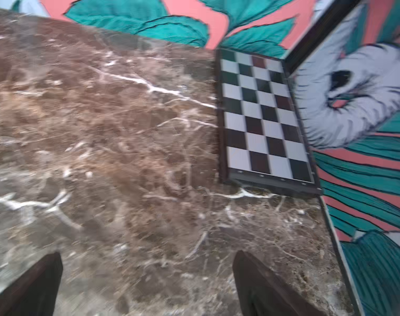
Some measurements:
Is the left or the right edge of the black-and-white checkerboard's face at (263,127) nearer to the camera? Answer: the left edge
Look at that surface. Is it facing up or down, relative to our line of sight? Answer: up
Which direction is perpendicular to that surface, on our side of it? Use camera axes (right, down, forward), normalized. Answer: x=0.39, y=-0.45, z=-0.80
